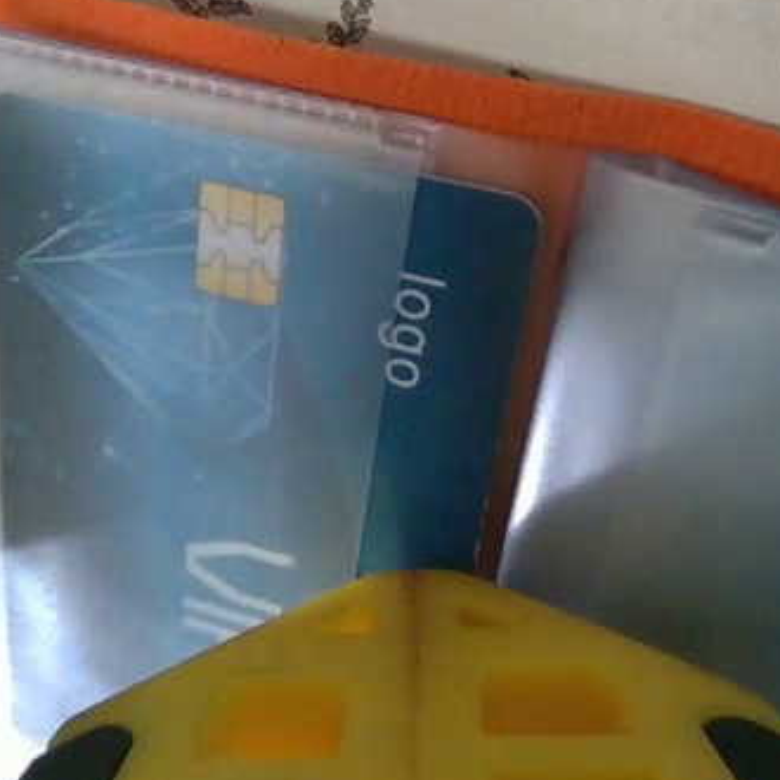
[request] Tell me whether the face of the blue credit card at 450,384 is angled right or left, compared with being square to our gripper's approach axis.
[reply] left
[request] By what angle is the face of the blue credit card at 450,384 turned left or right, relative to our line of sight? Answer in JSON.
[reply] {"direction": "left", "degrees": 11}
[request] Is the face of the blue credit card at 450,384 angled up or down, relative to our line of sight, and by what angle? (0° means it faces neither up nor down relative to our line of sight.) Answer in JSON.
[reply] {"direction": "down", "degrees": 26}
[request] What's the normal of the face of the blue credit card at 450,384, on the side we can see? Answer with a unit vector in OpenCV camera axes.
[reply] (-0.23, 0.44, -0.87)
